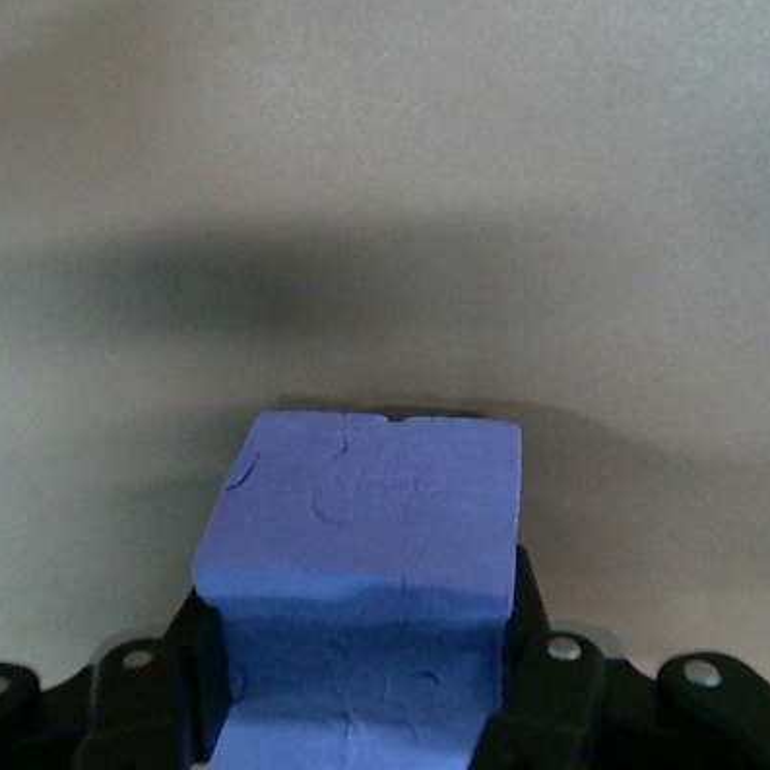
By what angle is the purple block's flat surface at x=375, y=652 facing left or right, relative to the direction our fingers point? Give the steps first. Normal (right, down, forward): (-0.17, 0.40, -0.90)
Fingers: (0.04, -0.22, 0.98)
Result: Left by 8 degrees
